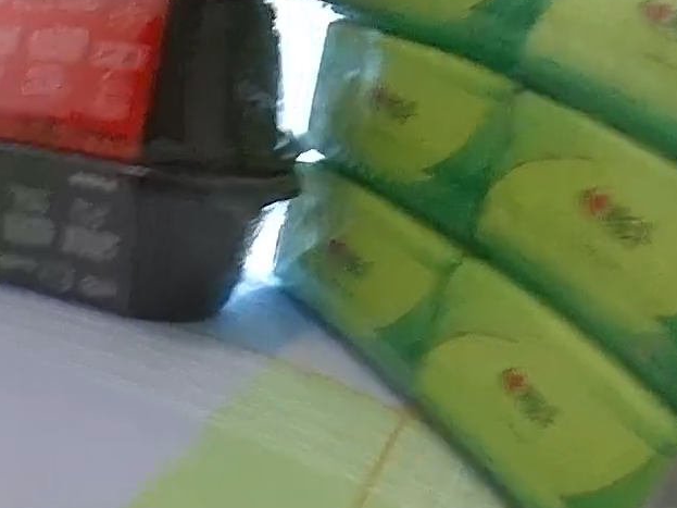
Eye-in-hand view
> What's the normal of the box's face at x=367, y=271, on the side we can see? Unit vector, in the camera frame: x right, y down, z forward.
x=-0.79, y=-0.06, z=-0.62
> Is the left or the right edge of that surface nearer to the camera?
the right edge
